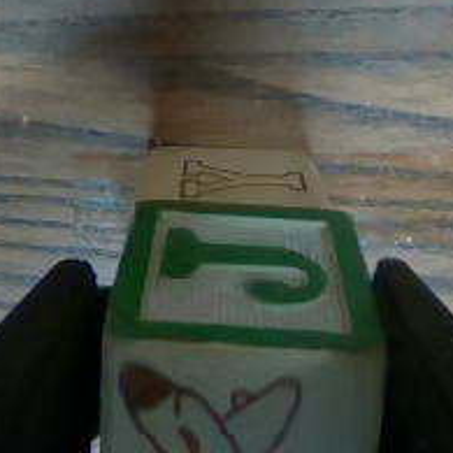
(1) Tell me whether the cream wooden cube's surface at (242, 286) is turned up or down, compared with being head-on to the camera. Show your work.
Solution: Normal (right, down, forward): x=0.06, y=-0.86, z=-0.50
Result: up
